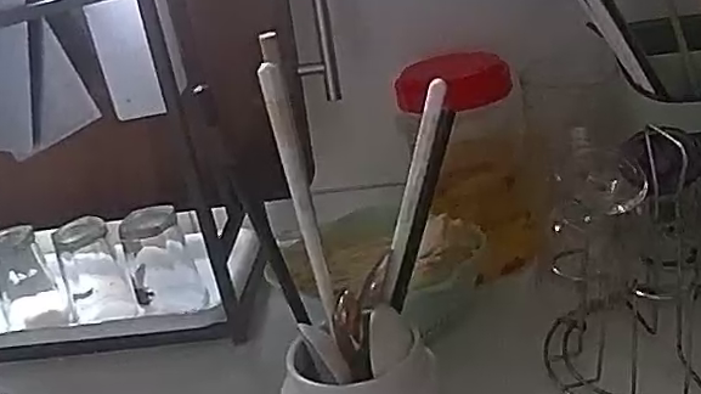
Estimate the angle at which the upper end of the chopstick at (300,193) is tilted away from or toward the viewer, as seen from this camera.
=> 26° toward
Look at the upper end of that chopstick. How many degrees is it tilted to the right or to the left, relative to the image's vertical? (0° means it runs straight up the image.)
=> 15° left
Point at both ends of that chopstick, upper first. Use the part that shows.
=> (266,62) and (334,324)
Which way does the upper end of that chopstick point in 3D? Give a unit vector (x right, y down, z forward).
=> (-0.20, -0.87, -0.45)
